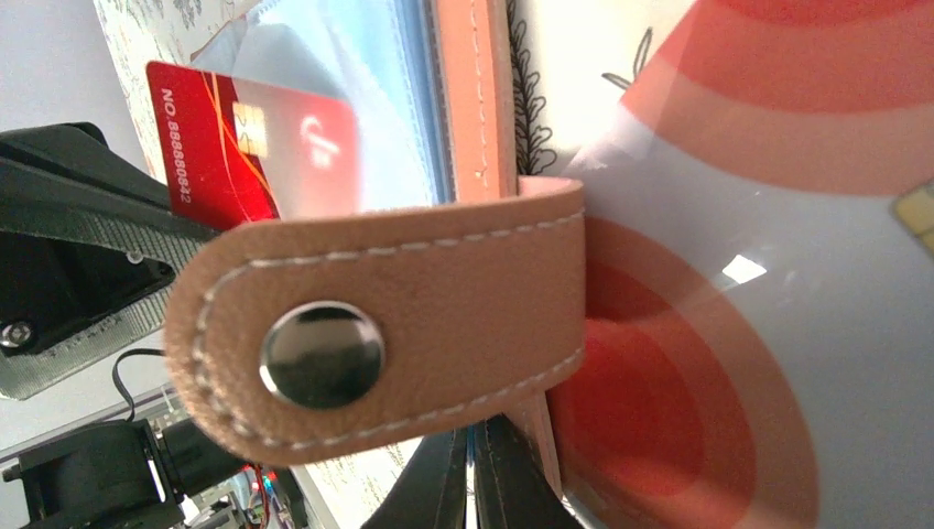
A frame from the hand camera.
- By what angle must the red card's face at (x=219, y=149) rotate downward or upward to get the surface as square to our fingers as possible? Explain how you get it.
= Normal (right, down, forward): (-0.06, 0.43, -0.90)
Fingers: (0.03, -0.42, 0.91)
Result: turn it up by 1°
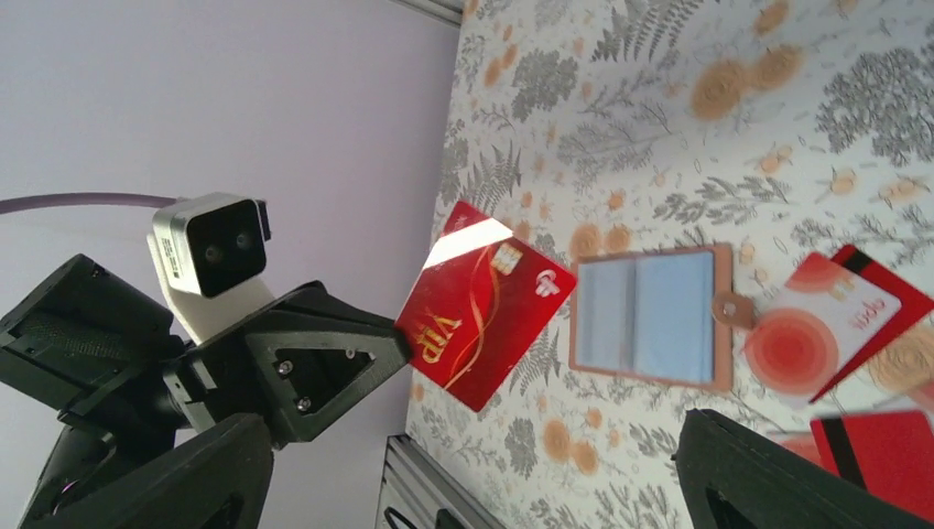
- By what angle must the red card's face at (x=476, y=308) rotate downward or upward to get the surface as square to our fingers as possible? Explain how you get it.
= Normal (right, down, forward): (-0.44, 0.31, -0.84)
Fingers: (0.03, -0.42, 0.91)
Result: turn it down by 6°
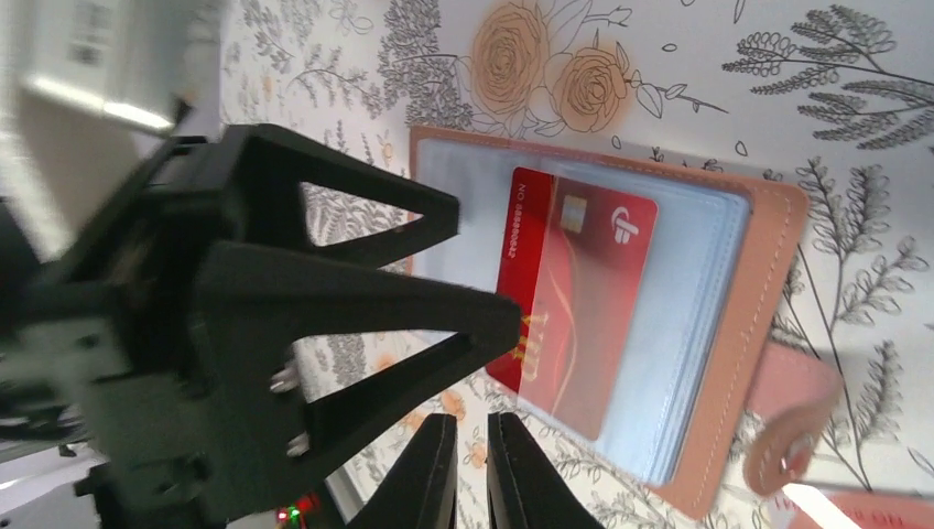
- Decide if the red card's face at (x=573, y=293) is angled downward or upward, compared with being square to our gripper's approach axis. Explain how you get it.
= Normal (right, down, forward): (-0.71, 0.16, -0.69)
Fingers: (0.03, -0.42, 0.91)
Result: up
